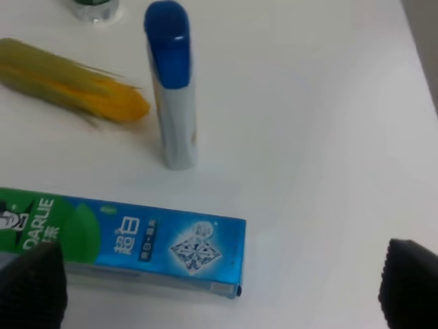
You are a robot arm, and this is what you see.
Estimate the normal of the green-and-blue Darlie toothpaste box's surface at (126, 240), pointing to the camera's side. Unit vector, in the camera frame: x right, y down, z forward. (0.06, -0.51, -0.86)
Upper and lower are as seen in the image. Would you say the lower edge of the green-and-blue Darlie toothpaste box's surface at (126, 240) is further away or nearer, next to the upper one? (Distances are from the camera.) Nearer
